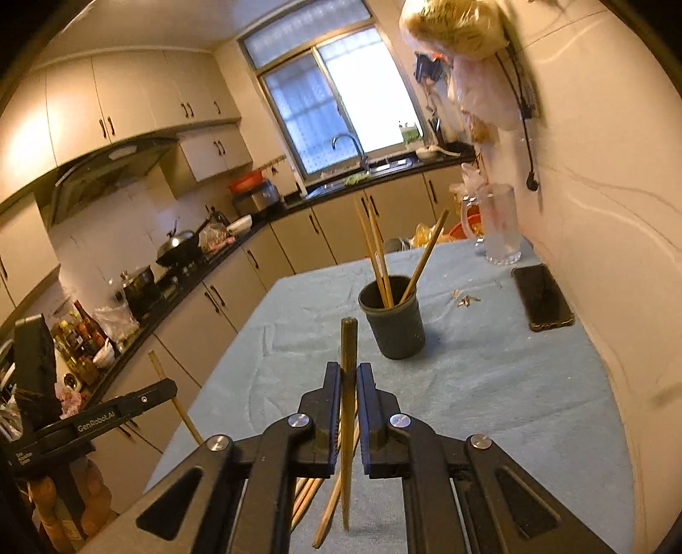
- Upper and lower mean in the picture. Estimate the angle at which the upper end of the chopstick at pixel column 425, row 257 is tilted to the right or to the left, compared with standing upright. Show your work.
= Ends: upper column 447, row 209; lower column 401, row 305
Axis, lower to upper (right, down, forward): x=0.23, y=-0.79, z=-0.56
Up: x=-0.35, y=-0.83, z=-0.43
Result: 35° right
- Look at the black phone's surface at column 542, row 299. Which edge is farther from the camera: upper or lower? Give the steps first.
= Normal (right, down, forward): x=-0.40, y=-0.81, z=-0.43
Result: upper
